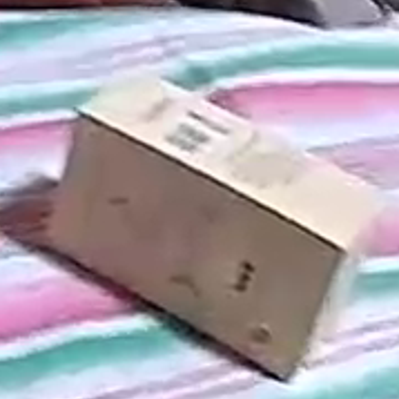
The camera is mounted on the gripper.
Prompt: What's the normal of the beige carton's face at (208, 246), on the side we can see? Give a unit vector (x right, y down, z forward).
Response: (-0.36, 0.30, -0.88)

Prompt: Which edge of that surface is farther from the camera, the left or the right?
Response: the left edge

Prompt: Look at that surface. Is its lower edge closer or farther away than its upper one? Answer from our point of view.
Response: farther away

